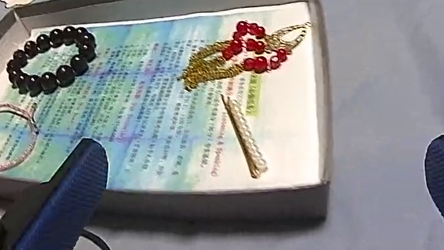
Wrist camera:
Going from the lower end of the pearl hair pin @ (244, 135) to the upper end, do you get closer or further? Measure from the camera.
further
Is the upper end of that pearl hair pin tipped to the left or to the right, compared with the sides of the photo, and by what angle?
24° to the left
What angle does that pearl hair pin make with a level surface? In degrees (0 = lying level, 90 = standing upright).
0°
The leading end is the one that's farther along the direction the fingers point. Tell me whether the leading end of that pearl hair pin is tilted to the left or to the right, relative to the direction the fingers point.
to the left
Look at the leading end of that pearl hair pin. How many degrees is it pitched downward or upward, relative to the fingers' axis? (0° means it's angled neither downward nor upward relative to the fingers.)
21° upward
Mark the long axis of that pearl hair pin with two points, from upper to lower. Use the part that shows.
(226, 94) and (262, 177)
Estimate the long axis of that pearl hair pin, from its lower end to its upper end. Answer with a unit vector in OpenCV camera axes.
(-0.27, -0.71, 0.65)
